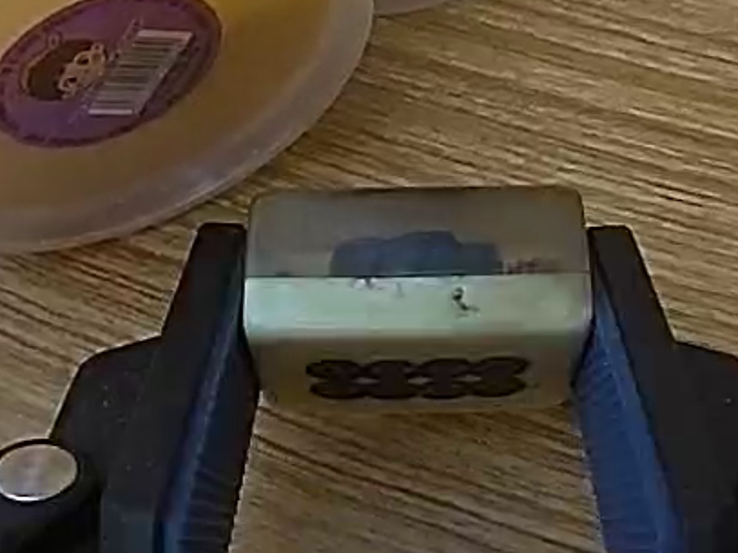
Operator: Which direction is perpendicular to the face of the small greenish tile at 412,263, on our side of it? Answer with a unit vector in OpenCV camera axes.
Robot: [-0.04, -0.51, -0.86]
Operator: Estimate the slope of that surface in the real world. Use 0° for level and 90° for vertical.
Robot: 3 deg
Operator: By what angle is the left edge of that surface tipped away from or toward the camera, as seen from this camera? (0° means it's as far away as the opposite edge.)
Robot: 0 deg
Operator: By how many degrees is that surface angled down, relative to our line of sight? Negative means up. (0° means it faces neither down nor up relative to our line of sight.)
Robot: -31
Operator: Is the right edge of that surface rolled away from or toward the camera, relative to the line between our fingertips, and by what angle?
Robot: 1 deg toward the camera
